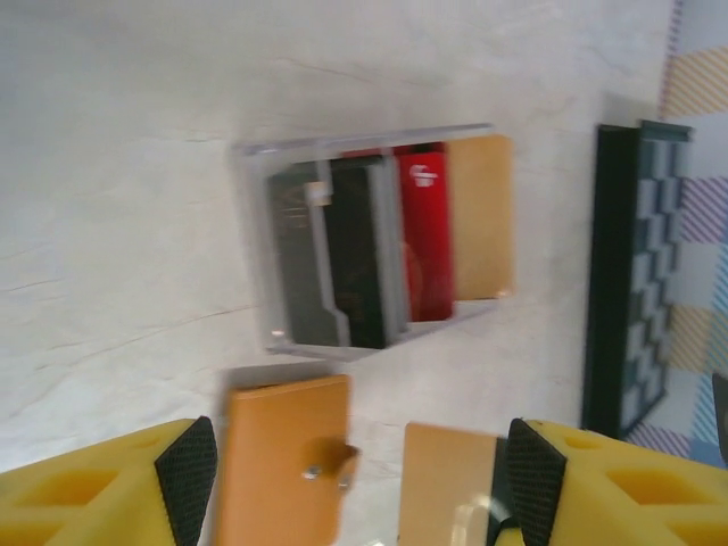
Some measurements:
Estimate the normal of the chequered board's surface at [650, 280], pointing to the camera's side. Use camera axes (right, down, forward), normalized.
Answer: (0.67, 0.11, -0.74)
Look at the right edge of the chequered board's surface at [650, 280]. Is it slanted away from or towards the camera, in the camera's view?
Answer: Away.
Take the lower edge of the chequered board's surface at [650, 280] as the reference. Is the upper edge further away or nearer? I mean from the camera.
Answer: Nearer.
